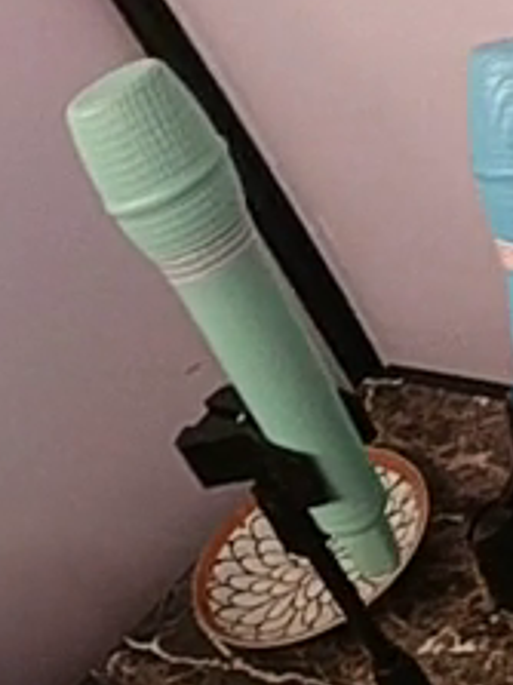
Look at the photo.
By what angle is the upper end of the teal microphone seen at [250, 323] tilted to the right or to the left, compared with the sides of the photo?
31 degrees left
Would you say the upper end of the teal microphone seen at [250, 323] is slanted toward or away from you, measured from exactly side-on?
toward
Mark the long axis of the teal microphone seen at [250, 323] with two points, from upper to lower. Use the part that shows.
[99, 79] and [395, 570]
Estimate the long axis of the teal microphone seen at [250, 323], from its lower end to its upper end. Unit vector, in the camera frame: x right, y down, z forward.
x=-0.45, y=-0.74, z=-0.50
